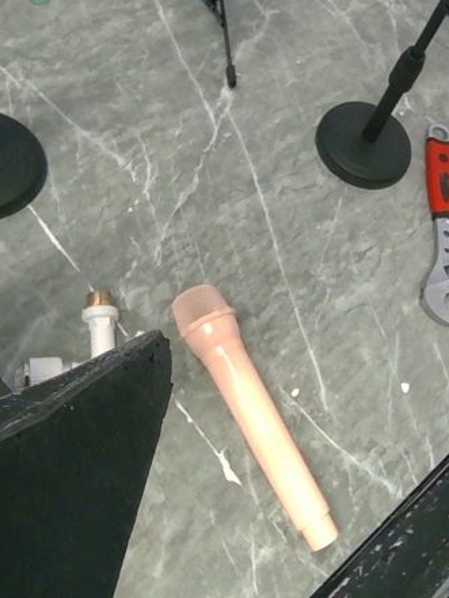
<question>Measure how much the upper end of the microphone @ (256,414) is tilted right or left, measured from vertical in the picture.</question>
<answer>left by 28 degrees</answer>
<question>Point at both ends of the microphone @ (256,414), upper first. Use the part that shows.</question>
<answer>(190,289) and (326,546)</answer>
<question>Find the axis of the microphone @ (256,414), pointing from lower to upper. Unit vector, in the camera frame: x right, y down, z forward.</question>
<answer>(-0.45, -0.87, 0.20)</answer>
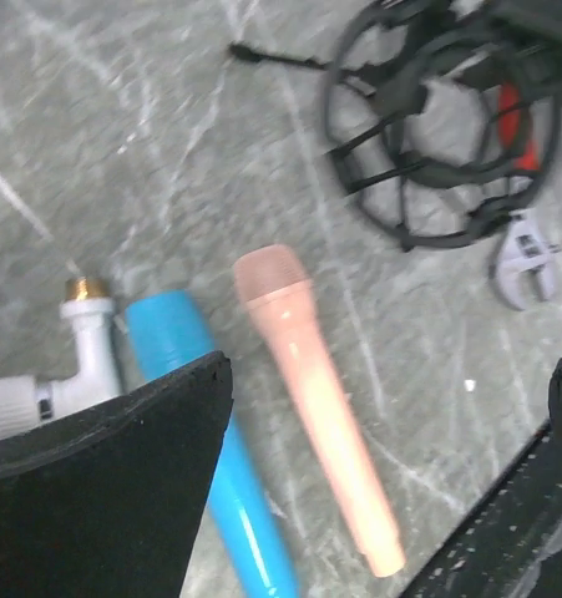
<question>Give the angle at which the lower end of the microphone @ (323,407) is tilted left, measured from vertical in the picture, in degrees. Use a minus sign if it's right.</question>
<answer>-22</answer>
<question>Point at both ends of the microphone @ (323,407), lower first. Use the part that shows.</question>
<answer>(392,574) and (258,250)</answer>
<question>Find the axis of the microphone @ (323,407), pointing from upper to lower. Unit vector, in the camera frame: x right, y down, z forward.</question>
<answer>(0.37, 0.93, 0.01)</answer>
